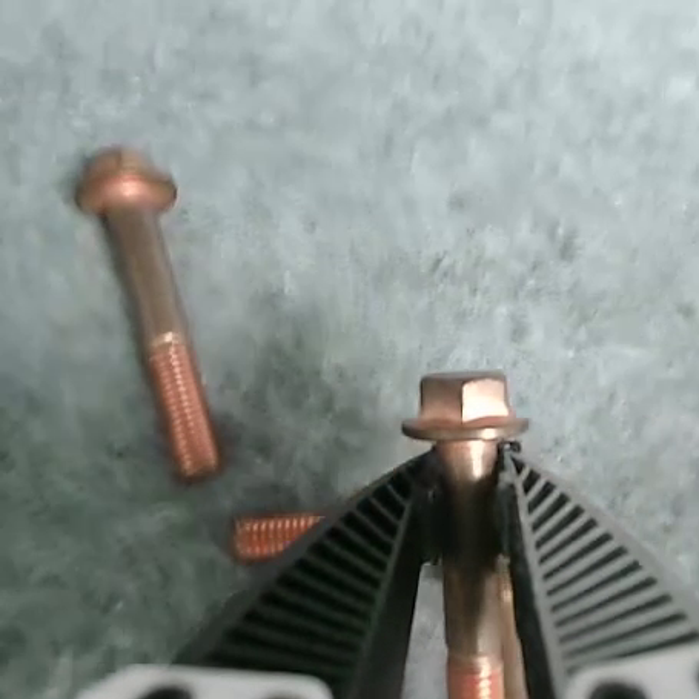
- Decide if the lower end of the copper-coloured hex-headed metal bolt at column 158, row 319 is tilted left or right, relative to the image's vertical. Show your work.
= Ends: lower column 201, row 477; upper column 113, row 148
Result: right
